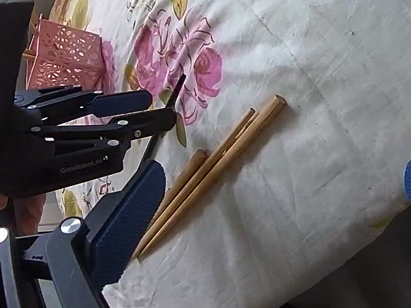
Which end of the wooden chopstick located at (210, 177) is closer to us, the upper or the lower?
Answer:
the upper end
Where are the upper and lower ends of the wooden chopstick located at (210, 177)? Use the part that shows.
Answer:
(282, 97) and (140, 255)
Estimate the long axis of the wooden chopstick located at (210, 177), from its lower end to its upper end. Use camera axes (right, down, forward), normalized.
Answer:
(0.50, -0.61, -0.62)
